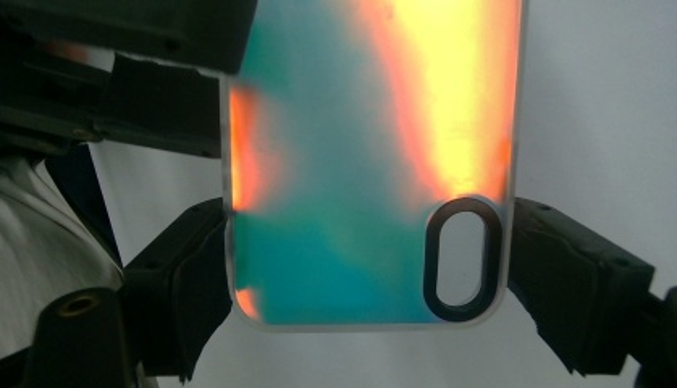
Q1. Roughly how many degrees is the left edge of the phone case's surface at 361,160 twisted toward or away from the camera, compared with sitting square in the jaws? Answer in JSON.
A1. {"direction": "toward", "degrees": 1}

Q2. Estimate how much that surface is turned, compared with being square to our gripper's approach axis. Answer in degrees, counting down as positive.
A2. -10

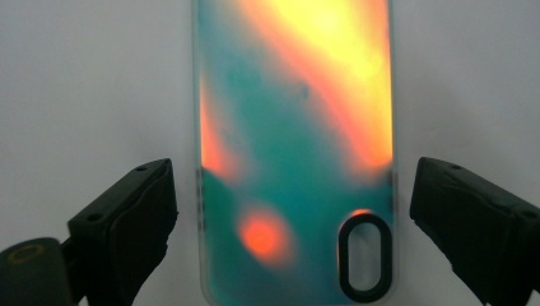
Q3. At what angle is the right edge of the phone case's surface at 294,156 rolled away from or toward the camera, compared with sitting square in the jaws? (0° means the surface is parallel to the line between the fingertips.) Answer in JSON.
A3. {"direction": "toward", "degrees": 1}

